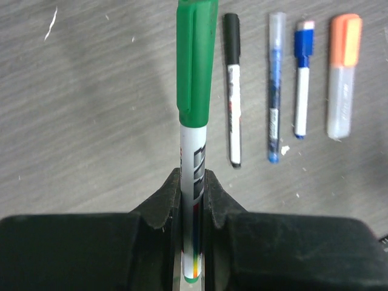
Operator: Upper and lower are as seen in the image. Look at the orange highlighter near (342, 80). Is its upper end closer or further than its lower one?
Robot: closer
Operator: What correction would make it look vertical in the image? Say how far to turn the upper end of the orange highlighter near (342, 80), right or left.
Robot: turn it left by 6 degrees
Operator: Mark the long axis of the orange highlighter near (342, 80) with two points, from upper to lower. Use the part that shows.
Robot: (349, 13) and (336, 139)
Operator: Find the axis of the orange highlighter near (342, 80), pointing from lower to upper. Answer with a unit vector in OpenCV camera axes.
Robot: (-0.12, -0.92, -0.37)
